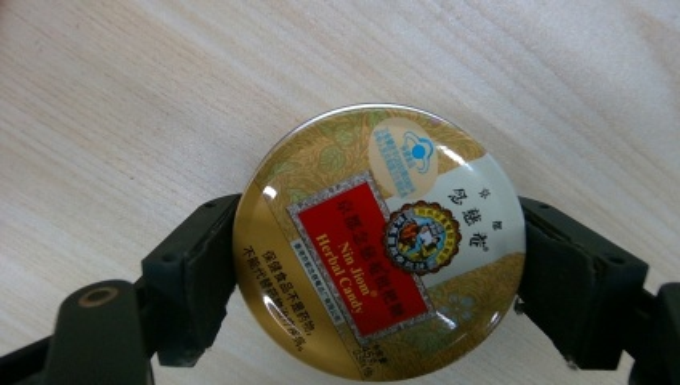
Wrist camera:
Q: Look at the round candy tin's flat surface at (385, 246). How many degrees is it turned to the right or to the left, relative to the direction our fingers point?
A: 2° left
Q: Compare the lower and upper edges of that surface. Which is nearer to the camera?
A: upper
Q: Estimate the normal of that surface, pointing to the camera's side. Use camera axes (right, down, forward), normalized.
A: x=-0.03, y=0.19, z=-0.98
